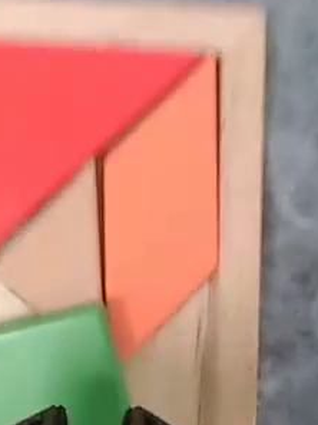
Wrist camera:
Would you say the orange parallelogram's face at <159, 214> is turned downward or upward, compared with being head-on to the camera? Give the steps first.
Normal (right, down, forward): (0.08, -0.16, -0.98)
Result: up

